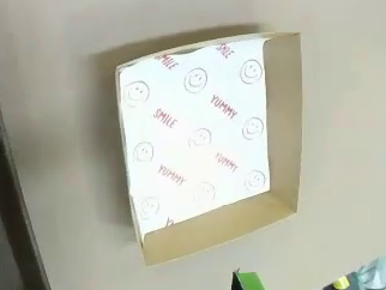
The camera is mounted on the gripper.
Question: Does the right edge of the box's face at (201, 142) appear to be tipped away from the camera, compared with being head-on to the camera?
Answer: Yes

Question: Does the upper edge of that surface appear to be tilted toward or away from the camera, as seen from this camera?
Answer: Toward the camera

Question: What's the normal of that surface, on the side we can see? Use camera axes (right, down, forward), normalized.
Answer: x=0.46, y=0.36, z=-0.81

